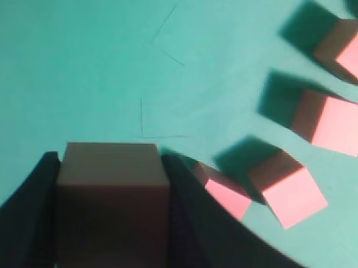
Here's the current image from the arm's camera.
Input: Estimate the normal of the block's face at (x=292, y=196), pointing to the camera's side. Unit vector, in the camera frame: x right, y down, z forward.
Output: x=0.14, y=0.30, z=-0.94
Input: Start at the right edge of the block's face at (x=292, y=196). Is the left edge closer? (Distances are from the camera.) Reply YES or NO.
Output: YES
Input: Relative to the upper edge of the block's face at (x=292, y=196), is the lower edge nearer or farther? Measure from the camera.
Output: Farther
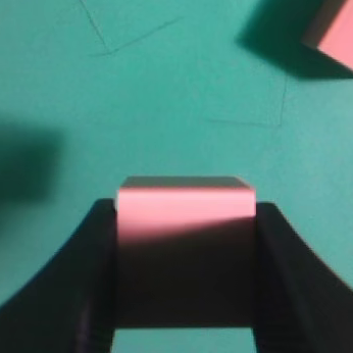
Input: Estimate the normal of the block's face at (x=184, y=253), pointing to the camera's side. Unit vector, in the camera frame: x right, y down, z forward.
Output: x=0.00, y=0.11, z=-0.99
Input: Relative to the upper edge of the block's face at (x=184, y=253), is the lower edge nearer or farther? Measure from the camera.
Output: Farther
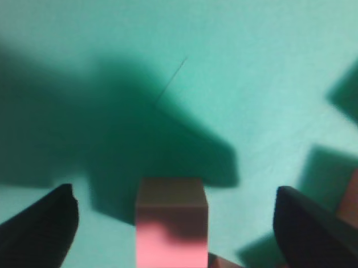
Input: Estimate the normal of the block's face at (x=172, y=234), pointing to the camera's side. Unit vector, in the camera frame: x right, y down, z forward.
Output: x=0.07, y=0.11, z=-0.99
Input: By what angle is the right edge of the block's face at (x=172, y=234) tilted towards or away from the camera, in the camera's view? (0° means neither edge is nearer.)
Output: 3 degrees away from the camera
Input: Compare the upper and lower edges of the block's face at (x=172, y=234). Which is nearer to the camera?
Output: The upper edge
